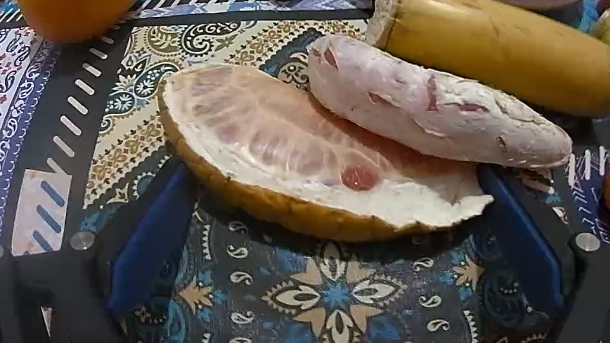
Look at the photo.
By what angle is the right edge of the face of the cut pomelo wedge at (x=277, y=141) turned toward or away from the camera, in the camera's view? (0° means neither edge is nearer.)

1° away from the camera.

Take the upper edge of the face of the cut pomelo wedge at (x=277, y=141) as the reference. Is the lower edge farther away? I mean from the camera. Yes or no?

No.

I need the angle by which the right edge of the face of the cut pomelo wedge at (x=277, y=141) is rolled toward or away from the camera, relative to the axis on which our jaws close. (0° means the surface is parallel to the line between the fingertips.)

7° away from the camera.

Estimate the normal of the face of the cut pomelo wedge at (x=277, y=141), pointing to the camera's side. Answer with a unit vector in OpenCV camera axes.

x=0.06, y=-0.50, z=-0.86

